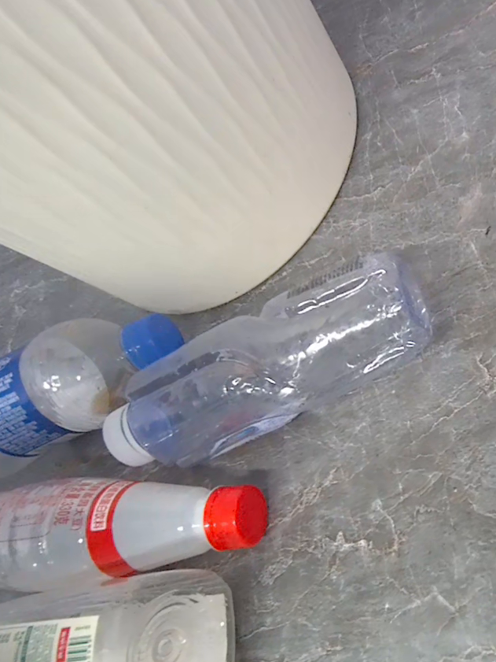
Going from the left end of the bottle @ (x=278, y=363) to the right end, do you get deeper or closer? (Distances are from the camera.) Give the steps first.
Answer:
Ends: right (x=421, y=294); left (x=106, y=446)
Axis, left to right (right, down, forward): [0.78, -0.41, -0.46]
Result: Closer
